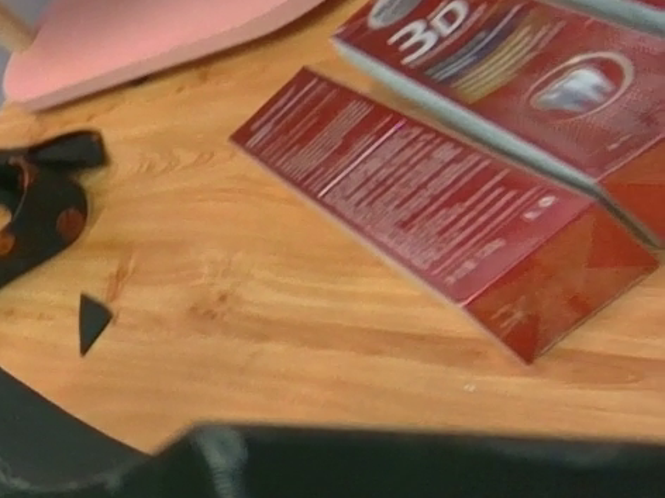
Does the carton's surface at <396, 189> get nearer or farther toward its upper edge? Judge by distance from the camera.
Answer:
Farther.
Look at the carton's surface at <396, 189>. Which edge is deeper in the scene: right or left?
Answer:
Left.
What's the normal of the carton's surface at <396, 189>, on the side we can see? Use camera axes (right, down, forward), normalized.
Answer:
x=-0.55, y=-0.56, z=-0.62
